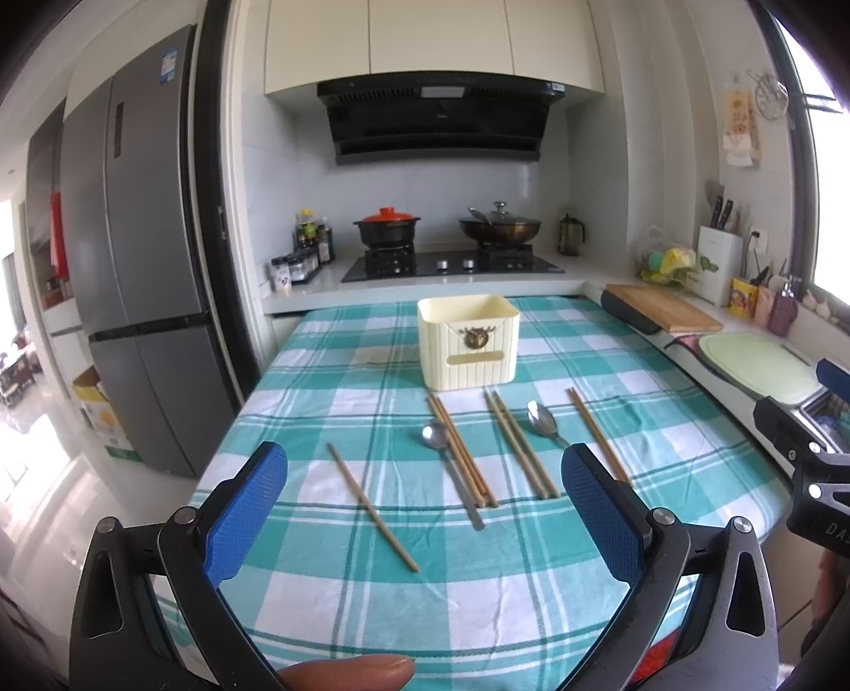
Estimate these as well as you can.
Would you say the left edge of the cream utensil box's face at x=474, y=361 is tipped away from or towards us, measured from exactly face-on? Towards us
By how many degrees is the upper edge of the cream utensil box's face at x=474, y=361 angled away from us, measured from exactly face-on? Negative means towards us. -30
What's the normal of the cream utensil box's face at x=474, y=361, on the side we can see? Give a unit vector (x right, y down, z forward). (0.12, 0.44, -0.89)
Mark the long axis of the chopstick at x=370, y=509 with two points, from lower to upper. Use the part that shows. x=417, y=572 and x=327, y=443
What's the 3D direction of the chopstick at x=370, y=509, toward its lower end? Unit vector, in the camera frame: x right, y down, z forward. (0.55, 0.31, -0.77)
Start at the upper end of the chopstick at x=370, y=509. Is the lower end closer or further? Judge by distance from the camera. Closer
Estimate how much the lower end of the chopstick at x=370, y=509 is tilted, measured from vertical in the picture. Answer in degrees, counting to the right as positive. 35
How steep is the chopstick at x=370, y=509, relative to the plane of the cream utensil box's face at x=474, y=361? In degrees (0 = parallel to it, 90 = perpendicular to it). 63 degrees
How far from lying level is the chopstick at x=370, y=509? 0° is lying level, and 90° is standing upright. 2 degrees
